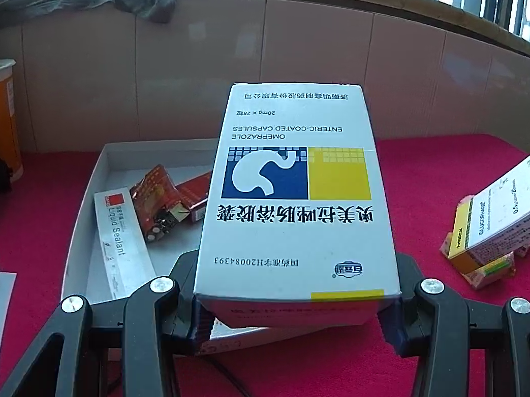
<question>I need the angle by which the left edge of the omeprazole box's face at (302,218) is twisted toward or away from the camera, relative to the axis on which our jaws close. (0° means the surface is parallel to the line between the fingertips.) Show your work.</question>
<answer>Normal (right, down, forward): x=-0.05, y=-0.53, z=-0.85
Line between the fingertips: x=1.00, y=0.01, z=-0.08
Result: Toward by 1 degree.</answer>
